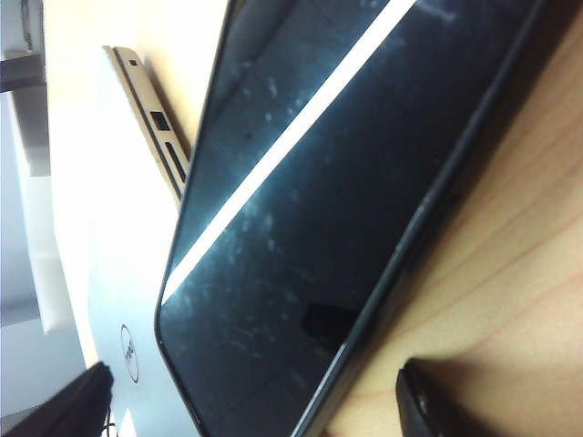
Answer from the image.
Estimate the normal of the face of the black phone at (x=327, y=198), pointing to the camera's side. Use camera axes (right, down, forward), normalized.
[-0.74, 0.06, -0.67]
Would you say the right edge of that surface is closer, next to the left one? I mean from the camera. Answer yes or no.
Yes.
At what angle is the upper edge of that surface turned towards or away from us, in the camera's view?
Towards by 2°.
